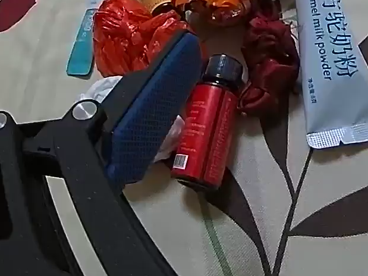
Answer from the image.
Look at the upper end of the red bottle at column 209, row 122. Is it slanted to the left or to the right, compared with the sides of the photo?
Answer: To the right.
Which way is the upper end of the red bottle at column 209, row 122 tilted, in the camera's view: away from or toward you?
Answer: Away from me.
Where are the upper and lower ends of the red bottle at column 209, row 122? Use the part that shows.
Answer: column 226, row 55 and column 195, row 189
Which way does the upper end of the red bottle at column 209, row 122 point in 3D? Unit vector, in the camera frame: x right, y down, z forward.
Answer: x=0.27, y=-0.91, z=0.32
